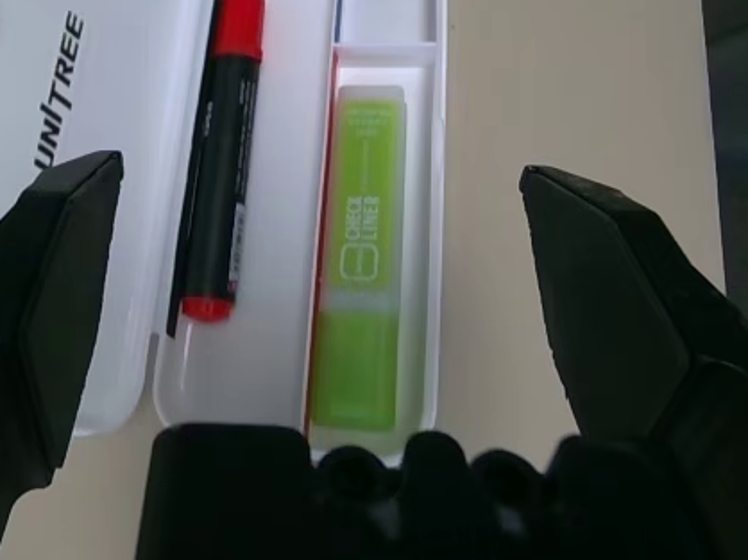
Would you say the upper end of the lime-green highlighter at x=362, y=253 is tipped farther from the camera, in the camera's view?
yes

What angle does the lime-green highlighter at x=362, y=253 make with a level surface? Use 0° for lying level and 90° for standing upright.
1 deg

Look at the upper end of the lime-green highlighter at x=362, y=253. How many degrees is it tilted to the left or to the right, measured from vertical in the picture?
right by 2 deg

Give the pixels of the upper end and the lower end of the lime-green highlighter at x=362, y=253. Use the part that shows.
x=366, y=85 and x=357, y=430

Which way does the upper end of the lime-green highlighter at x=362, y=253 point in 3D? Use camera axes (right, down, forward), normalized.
(0.03, -0.98, 0.18)

